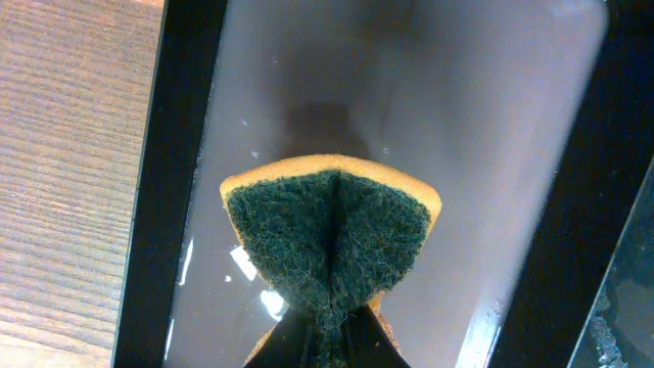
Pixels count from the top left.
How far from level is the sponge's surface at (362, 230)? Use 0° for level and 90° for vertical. 19°.
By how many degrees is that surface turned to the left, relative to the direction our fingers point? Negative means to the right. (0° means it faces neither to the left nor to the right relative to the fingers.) 3
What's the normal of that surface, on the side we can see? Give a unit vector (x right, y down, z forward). x=-0.05, y=-0.15, z=-0.99
